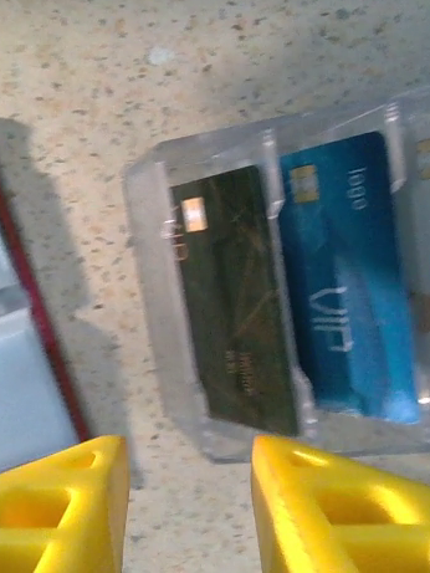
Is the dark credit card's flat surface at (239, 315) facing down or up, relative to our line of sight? down
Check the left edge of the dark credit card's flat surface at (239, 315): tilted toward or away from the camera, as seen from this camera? away from the camera
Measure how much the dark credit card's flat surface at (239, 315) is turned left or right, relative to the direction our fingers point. left by 42°
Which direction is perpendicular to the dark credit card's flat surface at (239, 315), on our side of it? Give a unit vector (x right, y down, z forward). x=-0.62, y=0.21, z=-0.76
